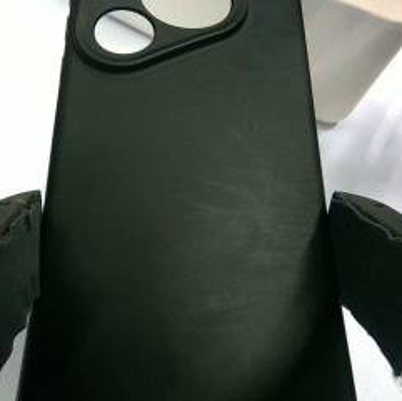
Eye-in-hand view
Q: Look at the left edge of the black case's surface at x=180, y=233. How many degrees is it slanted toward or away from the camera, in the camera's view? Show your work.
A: Normal (right, down, forward): [0.10, -0.30, -0.95]
Result: Toward the camera by 3°
